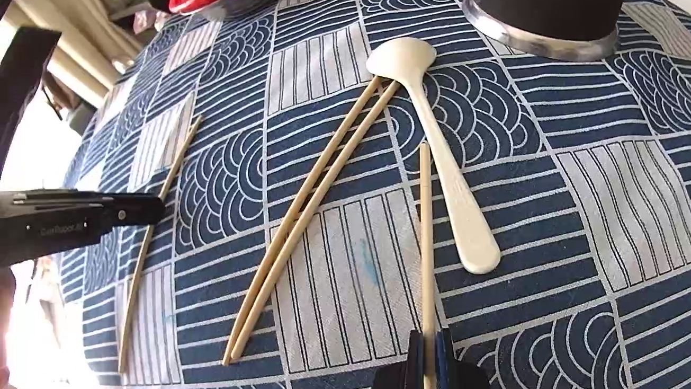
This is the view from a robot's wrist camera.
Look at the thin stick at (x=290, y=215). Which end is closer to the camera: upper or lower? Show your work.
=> Ends: upper (x=379, y=77); lower (x=223, y=364)
Axis, lower to upper (right, down, forward): x=0.47, y=-0.84, z=0.27
Result: lower
